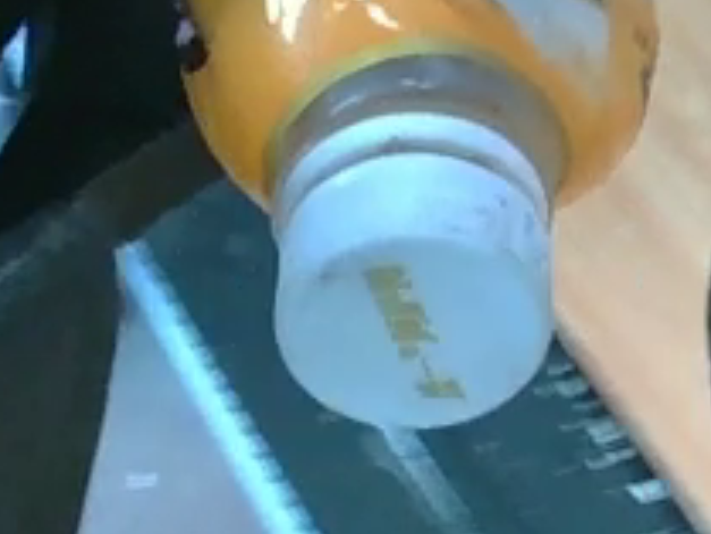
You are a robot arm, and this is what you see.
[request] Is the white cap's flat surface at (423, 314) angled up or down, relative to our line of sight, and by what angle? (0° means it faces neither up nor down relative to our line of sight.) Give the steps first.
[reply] Normal (right, down, forward): (-0.17, 0.61, -0.78)
Result: Down by 40°
